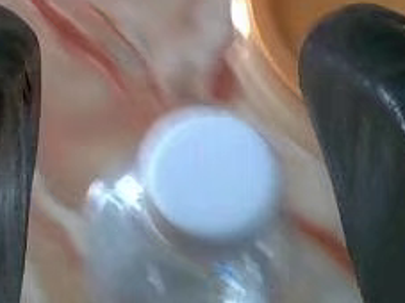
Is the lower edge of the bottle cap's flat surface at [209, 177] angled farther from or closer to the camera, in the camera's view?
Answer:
Closer.
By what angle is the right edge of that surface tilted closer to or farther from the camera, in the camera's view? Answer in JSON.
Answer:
{"direction": "farther", "degrees": 7}
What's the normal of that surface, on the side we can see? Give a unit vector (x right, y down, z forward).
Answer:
[0.10, -0.37, -0.92]
